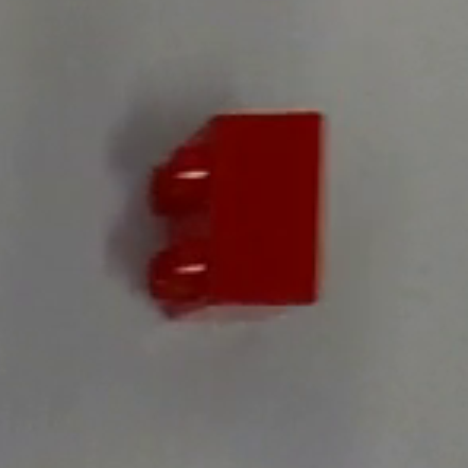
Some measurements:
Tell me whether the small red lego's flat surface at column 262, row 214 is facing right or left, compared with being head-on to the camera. right
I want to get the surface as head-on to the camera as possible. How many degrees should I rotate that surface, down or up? turn it 9° down
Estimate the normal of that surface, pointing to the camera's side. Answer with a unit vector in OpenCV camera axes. x=0.25, y=-0.13, z=-0.96
